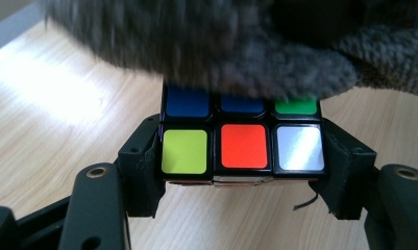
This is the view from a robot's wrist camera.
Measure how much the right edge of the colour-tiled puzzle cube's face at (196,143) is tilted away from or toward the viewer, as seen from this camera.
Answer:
4 degrees toward
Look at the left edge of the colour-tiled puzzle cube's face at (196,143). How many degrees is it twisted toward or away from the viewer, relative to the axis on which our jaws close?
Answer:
0 degrees
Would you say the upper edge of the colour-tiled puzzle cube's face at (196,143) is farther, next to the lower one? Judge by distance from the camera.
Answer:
yes
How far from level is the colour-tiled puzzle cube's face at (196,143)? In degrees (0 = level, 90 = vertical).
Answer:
14 degrees
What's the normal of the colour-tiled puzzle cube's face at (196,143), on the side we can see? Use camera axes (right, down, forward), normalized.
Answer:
[-0.02, -0.38, -0.92]
